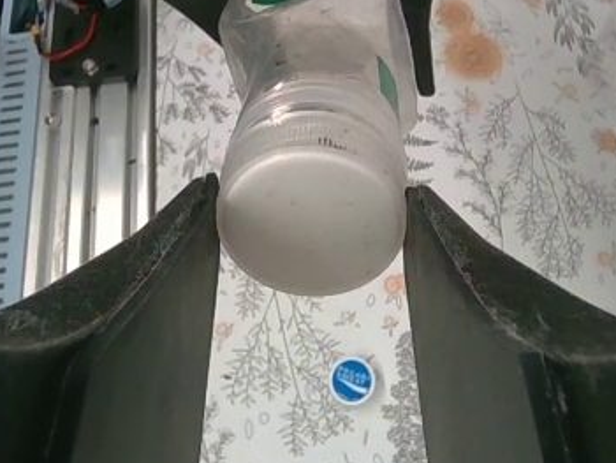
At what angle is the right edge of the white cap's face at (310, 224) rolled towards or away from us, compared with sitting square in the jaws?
Away by 1°
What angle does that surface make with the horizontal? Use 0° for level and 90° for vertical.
55°
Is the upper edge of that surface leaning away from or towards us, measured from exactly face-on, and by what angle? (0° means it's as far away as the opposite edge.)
Towards by 36°
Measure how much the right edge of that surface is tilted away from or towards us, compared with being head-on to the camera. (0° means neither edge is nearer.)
Towards by 1°
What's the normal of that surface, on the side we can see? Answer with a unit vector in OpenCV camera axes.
[-0.01, 0.60, -0.80]
